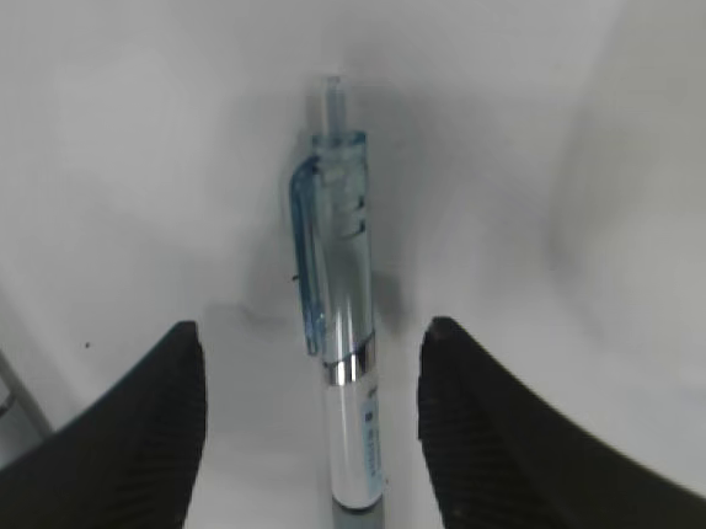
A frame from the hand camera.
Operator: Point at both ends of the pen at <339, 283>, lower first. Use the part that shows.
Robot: <355, 510> and <324, 78>
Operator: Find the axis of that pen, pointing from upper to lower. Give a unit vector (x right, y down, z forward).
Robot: x=0.06, y=0.93, z=0.37
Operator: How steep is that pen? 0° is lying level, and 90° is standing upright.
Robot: 2°
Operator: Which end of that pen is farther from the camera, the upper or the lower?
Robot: lower
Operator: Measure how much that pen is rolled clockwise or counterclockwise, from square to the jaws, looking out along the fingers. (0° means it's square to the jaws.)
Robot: 5° counterclockwise
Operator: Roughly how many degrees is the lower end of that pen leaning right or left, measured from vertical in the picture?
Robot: 4° right
